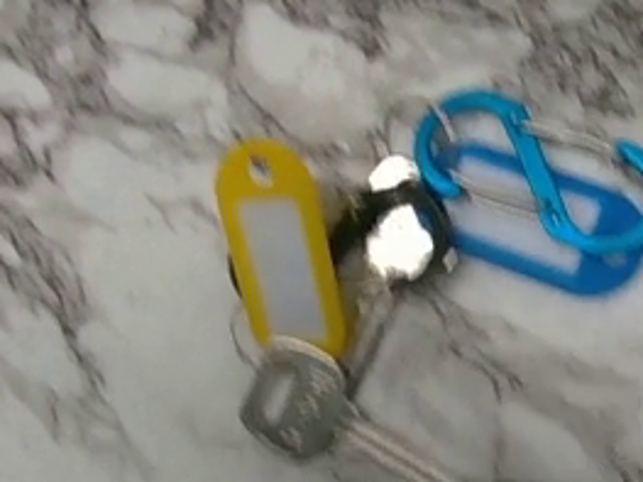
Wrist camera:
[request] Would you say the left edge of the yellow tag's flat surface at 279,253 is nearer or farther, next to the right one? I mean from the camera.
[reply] Farther.
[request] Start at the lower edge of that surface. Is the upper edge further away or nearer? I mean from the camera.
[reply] Nearer.
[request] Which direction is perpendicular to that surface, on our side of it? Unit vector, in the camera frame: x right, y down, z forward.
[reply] [-0.43, 0.32, -0.84]
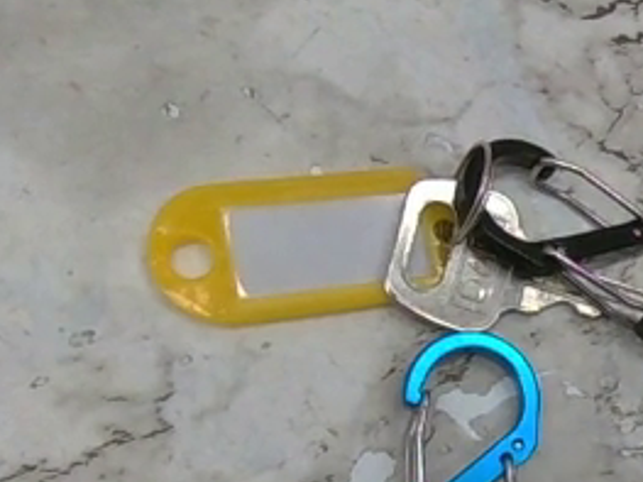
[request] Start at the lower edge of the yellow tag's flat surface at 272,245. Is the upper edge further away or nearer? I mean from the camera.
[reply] Further away.
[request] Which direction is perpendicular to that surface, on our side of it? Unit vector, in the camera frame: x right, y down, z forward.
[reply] [-0.01, -0.28, -0.96]
